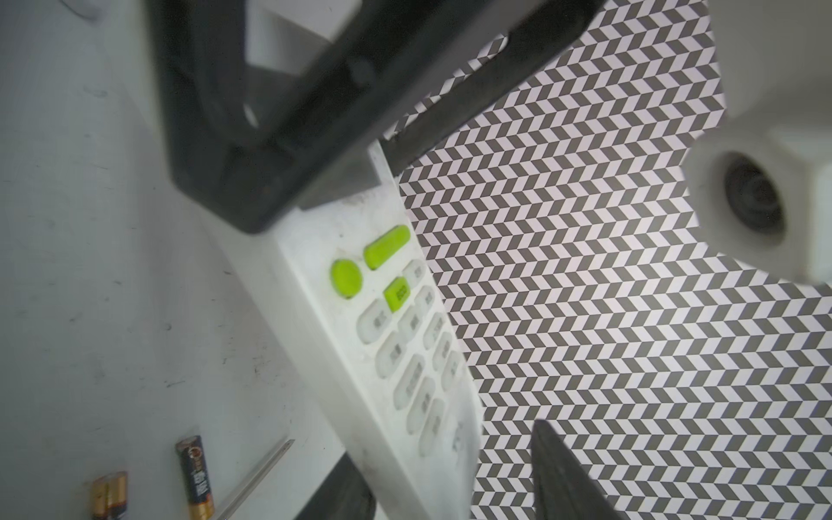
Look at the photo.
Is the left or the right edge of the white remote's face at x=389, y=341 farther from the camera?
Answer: Right
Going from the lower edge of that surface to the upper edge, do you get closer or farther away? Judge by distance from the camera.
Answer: Farther away
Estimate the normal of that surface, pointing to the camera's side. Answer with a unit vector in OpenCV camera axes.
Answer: x=0.84, y=-0.30, z=-0.46
